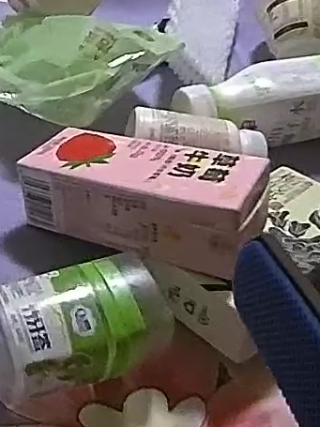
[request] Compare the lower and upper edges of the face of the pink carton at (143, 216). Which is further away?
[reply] The lower edge
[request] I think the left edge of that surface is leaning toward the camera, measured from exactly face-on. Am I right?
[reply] No
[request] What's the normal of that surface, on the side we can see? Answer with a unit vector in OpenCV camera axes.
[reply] (-0.46, 0.43, -0.77)
